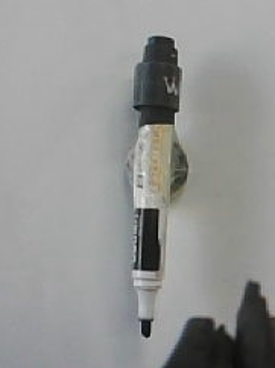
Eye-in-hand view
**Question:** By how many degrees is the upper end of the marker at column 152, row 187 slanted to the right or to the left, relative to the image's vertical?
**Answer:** Right by 3°

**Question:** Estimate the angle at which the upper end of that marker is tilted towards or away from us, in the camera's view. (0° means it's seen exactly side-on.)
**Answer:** Away by 4°

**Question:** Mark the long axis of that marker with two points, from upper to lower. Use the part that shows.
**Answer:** column 159, row 36 and column 144, row 336

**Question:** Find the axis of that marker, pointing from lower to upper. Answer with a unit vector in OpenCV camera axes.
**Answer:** [0.05, -1.00, 0.08]

